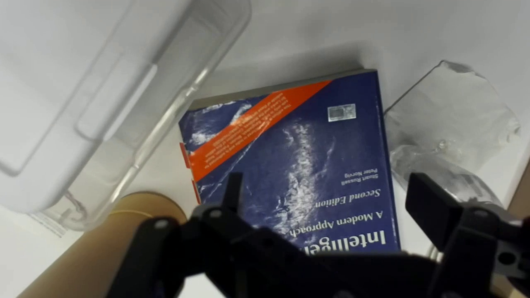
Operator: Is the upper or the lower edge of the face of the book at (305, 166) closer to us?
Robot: The upper edge
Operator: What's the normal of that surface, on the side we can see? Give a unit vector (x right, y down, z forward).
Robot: [0.03, 0.22, -0.97]
